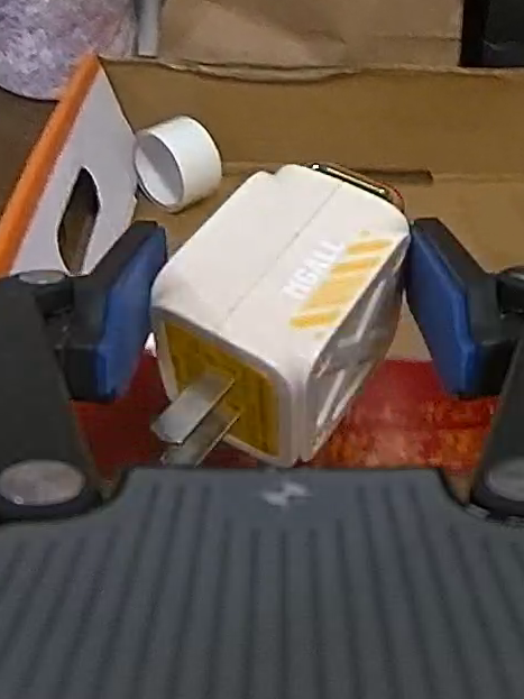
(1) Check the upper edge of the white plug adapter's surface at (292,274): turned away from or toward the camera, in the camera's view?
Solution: Away from the camera
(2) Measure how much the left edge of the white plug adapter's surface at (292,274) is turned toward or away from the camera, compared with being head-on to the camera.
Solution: Away from the camera by 2 degrees
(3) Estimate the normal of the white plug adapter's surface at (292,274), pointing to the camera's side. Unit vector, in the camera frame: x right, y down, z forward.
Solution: (-0.05, -0.54, -0.84)
